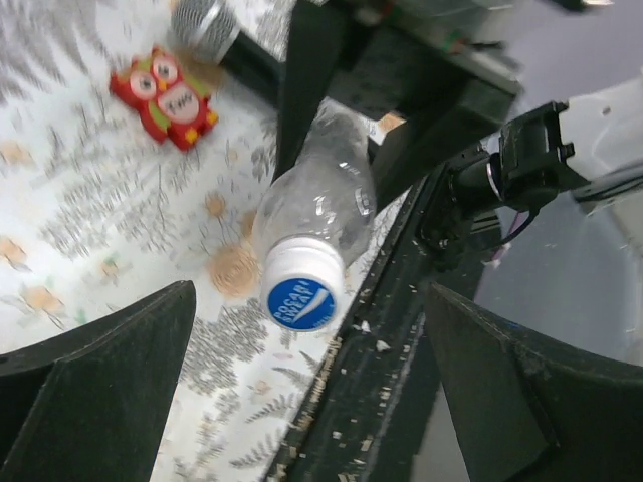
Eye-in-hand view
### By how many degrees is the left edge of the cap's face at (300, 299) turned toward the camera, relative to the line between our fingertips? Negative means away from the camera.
-3

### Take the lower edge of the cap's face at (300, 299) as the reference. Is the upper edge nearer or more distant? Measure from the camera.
nearer

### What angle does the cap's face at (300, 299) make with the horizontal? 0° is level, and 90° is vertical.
56 degrees

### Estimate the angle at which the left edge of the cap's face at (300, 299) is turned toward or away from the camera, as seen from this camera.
6 degrees away

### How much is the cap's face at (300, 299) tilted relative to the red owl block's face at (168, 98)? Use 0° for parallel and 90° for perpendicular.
55 degrees

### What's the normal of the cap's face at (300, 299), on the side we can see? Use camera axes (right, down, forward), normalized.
(-0.04, 0.51, -0.86)

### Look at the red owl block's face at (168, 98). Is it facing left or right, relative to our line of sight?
right

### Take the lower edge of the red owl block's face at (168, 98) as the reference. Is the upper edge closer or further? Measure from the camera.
further

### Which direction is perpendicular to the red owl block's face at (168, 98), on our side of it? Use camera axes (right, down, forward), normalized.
(0.55, -0.20, -0.81)

